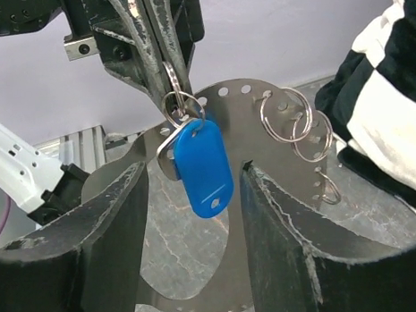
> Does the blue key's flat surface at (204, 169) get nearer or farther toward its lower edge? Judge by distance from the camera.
Farther
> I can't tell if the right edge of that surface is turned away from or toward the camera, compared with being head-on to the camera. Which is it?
Away
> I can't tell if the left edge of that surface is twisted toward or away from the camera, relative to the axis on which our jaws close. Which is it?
Toward
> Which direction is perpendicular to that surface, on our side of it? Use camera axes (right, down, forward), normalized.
x=0.30, y=0.27, z=-0.92
